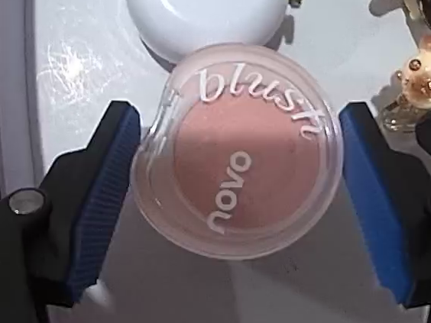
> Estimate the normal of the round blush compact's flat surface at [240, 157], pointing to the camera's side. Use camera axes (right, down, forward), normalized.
[0.13, 0.02, -0.99]
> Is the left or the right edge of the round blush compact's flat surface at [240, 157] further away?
Right.
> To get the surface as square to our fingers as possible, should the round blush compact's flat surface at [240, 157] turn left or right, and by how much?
Turn it left by 12 degrees.
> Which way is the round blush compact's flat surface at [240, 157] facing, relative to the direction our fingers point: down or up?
Up.
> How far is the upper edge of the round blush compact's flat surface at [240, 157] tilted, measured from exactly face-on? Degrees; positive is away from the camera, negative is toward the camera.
-1
